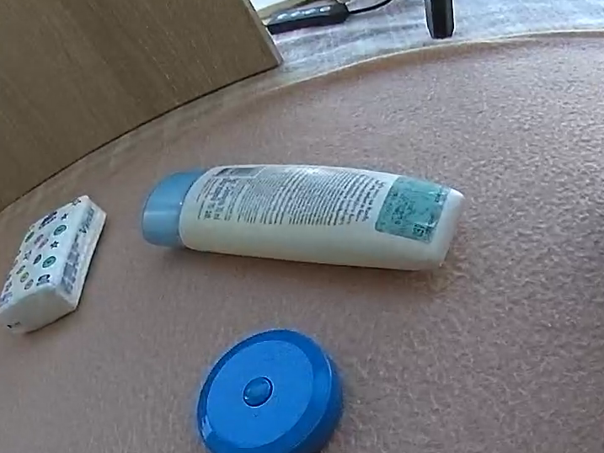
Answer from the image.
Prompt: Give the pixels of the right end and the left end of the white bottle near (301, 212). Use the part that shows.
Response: (459, 238) and (142, 204)

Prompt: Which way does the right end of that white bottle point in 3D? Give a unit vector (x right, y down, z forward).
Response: (0.84, 0.10, -0.53)

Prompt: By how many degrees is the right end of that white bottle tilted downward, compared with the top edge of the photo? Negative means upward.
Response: 6

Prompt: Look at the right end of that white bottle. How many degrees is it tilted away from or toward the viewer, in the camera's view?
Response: Toward by 36 degrees

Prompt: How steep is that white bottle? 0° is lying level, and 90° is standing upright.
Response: 4 degrees

